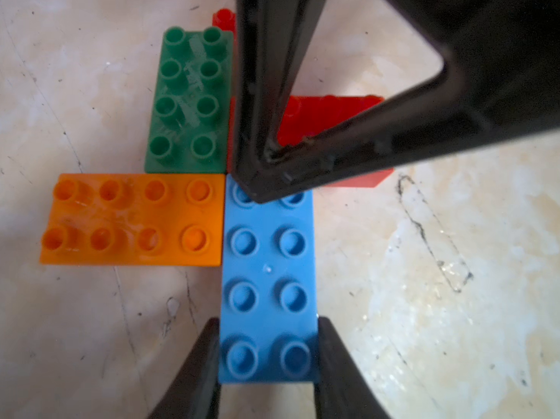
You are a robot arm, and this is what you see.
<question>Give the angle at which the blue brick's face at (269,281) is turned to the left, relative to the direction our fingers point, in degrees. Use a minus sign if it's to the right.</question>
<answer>-1</answer>
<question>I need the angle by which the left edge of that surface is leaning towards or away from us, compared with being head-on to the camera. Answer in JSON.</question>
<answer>{"direction": "towards", "degrees": 2}</answer>
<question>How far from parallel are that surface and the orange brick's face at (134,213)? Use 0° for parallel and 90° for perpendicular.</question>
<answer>4 degrees</answer>
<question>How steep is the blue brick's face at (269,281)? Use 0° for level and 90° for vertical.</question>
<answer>2 degrees</answer>
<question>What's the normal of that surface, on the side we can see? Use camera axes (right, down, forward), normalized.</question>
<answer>(0.07, -0.23, -0.97)</answer>
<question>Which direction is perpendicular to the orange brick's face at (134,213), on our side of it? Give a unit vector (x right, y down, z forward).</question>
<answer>(0.03, -0.18, -0.98)</answer>
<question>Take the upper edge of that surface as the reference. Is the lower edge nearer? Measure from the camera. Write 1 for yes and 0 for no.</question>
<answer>1</answer>
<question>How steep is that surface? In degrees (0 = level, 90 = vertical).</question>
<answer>2 degrees</answer>
